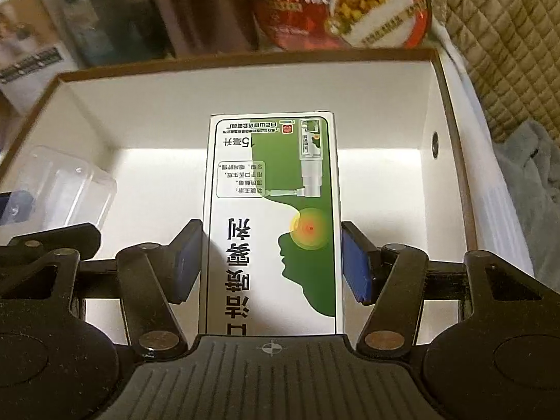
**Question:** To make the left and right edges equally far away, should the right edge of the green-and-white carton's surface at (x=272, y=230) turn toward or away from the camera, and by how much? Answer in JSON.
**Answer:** {"turn": "away", "degrees": 4}

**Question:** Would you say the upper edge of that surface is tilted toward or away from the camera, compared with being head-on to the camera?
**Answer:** Away.

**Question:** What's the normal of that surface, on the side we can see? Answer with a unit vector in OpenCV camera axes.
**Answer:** (-0.05, -0.27, -0.96)

